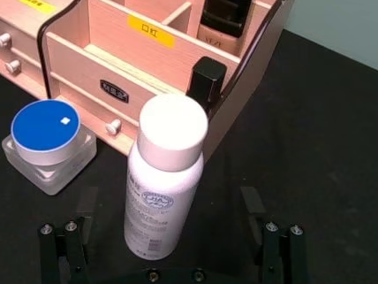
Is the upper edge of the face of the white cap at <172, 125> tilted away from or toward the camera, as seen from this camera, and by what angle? 33 degrees away
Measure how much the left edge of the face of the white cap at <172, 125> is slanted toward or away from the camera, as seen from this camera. 6 degrees toward
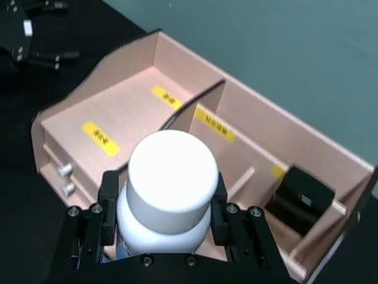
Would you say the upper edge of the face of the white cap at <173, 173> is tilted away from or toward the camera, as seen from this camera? away
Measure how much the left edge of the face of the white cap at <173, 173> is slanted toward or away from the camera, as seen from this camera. 7 degrees toward
